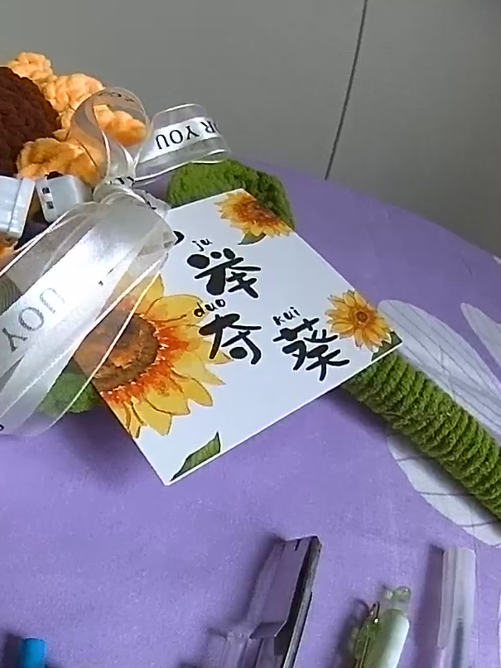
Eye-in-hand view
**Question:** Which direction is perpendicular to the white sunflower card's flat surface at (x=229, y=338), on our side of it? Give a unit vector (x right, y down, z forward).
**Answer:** [0.29, -0.60, -0.75]

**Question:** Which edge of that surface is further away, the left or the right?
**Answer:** right

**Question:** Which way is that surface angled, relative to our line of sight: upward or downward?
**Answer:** up

